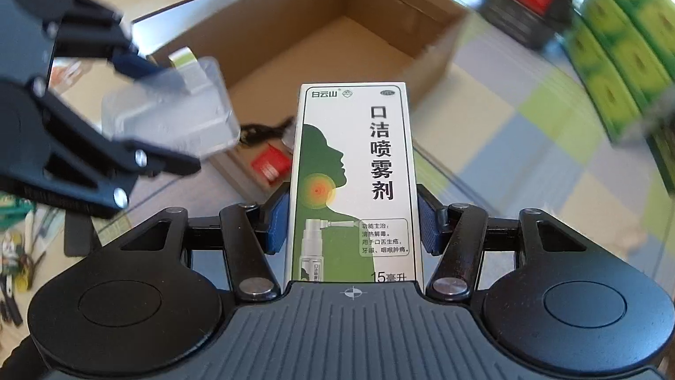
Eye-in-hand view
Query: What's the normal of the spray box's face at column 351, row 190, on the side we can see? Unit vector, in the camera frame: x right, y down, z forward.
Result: (-0.09, -0.41, -0.91)
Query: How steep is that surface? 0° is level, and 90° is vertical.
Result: 8 deg
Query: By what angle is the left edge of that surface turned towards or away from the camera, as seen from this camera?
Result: away from the camera by 3 deg
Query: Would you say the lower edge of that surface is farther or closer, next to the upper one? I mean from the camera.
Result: closer
